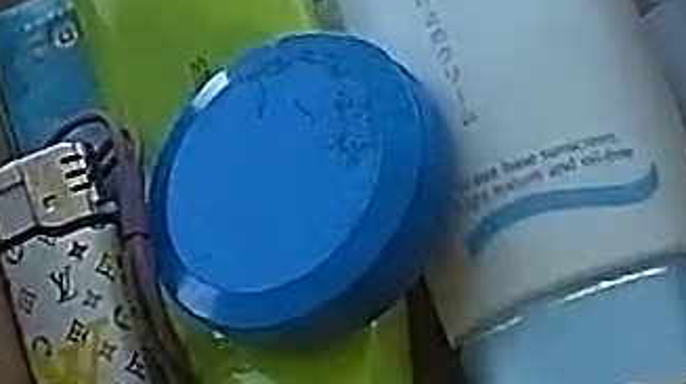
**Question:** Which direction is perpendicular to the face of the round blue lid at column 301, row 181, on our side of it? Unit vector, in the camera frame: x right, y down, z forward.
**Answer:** x=-0.44, y=-0.39, z=-0.81

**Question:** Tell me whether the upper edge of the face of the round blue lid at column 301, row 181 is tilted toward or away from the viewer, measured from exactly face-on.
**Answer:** away

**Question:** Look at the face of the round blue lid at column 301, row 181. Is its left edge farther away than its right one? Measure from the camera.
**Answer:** yep

